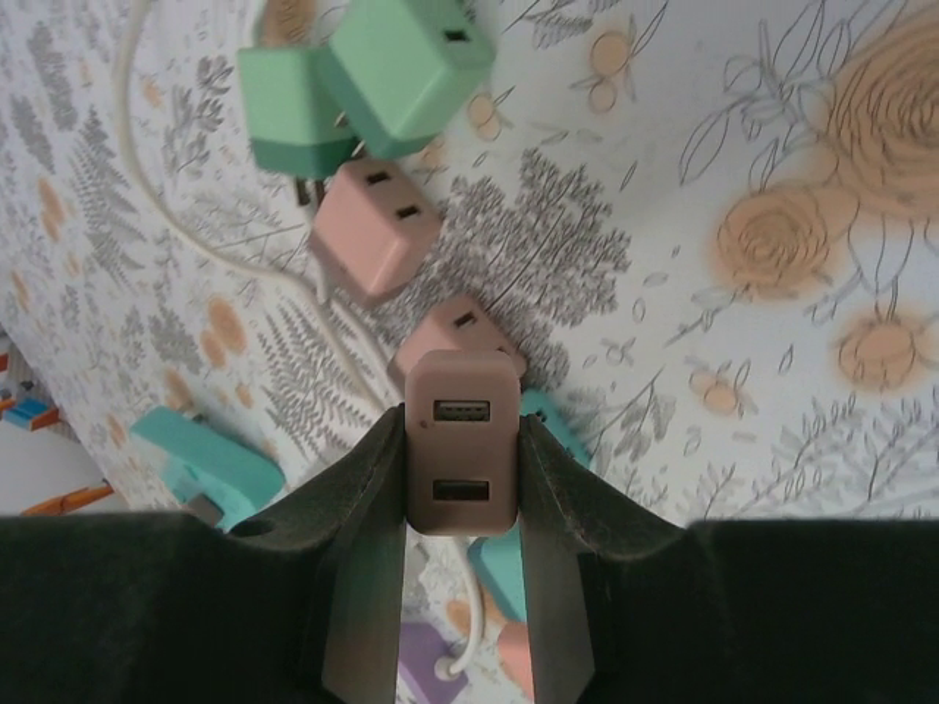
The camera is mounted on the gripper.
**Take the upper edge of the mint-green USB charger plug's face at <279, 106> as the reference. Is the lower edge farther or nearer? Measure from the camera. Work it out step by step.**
Normal (right, down, forward): x=-0.60, y=0.37, z=-0.71
Result: farther

